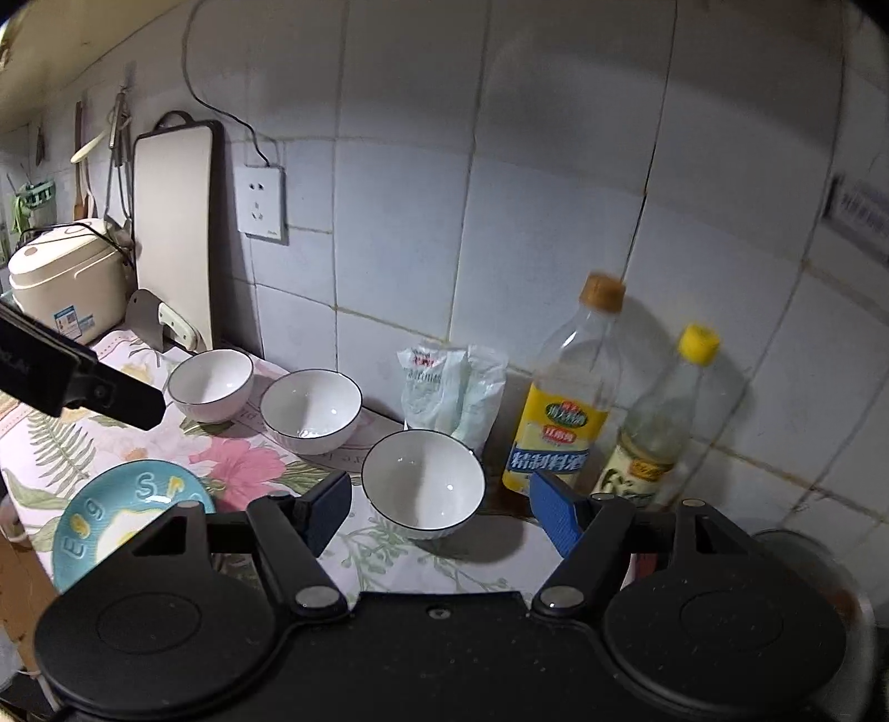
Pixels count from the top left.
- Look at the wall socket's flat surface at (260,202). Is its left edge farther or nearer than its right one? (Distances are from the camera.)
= farther
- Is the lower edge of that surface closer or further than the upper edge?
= further
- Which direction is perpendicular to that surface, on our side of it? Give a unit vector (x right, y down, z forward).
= [-0.44, 0.46, -0.77]
